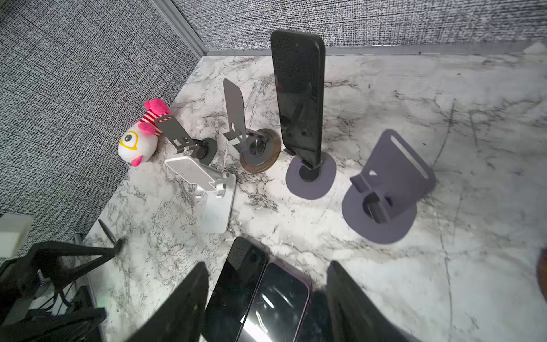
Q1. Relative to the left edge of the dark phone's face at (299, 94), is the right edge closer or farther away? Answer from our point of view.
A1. closer

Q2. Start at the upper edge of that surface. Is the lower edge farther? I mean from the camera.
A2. yes

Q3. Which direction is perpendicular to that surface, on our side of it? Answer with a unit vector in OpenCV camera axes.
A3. (-0.80, 0.51, -0.32)

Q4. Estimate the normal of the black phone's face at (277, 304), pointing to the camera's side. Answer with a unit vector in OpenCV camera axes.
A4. (-0.45, -0.36, -0.82)

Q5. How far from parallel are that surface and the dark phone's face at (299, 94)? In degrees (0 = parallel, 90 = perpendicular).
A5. 64 degrees

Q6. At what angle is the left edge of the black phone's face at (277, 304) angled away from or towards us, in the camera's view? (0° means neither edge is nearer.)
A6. away from us by 26 degrees

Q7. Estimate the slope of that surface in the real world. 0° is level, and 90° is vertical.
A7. 2 degrees

